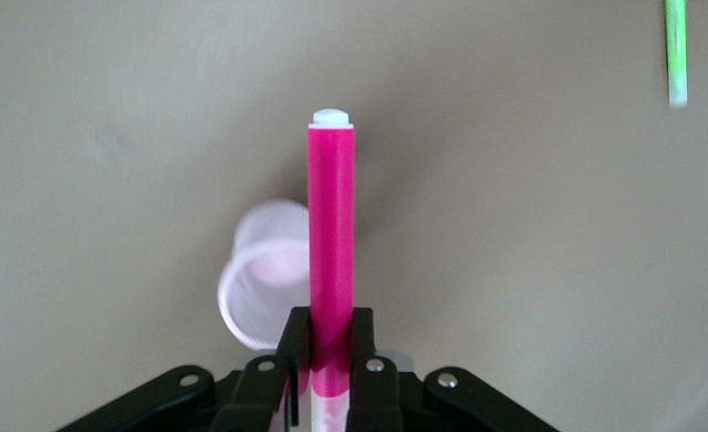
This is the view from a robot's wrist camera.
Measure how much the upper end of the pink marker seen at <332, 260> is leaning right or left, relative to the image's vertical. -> 0°
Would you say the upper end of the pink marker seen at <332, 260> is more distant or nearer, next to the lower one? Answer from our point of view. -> nearer
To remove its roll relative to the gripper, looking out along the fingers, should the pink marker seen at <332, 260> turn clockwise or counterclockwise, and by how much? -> turn it 2° counterclockwise
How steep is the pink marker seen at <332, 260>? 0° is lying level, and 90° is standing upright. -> 1°
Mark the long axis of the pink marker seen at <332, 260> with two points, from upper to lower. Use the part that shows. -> <332, 110> and <331, 431>
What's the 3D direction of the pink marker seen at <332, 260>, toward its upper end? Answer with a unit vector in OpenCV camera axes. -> (0.01, -0.94, -0.34)
